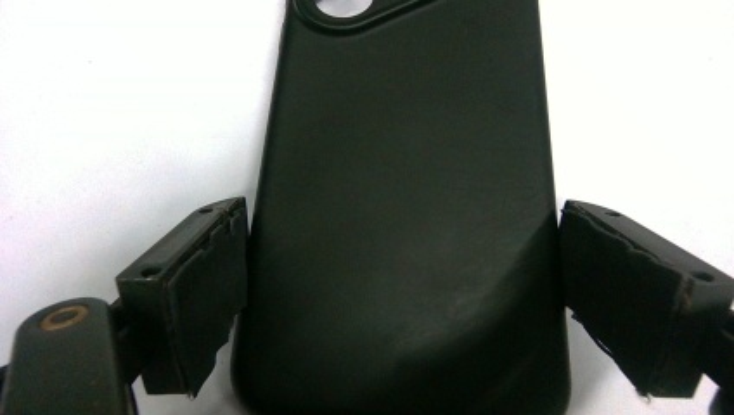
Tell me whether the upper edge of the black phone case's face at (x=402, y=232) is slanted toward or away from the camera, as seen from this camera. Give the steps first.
Normal (right, down, forward): [-0.02, -0.28, -0.96]
Result: Away.
